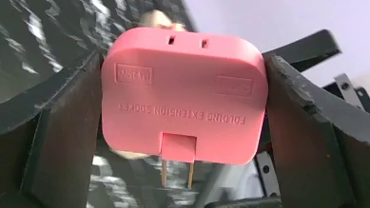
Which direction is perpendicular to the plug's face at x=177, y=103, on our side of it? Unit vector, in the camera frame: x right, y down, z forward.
[-0.08, 0.56, -0.82]

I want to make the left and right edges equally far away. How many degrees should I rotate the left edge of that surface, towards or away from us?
turn it 7 degrees towards us

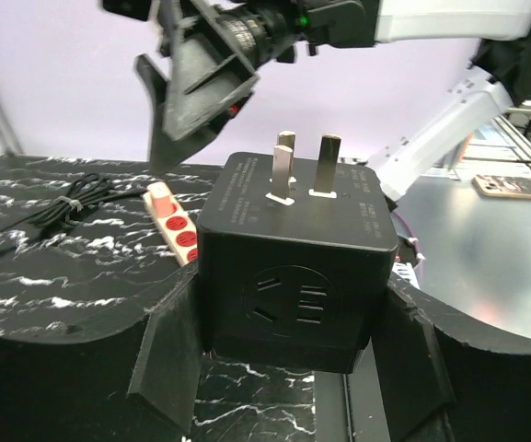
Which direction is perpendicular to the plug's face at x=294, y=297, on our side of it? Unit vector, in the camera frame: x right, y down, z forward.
[-0.12, 0.48, -0.87]

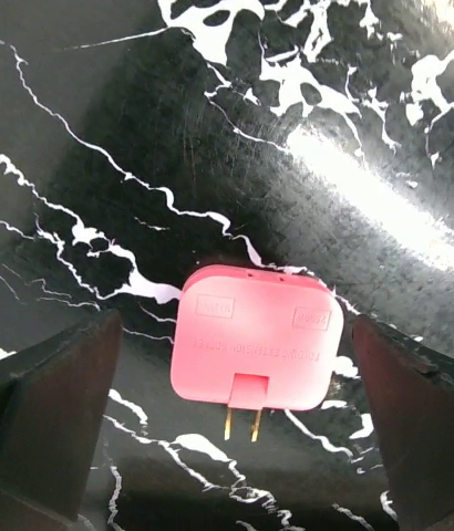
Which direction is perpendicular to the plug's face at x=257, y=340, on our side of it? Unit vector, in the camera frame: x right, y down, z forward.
[0.04, 0.26, -0.97]

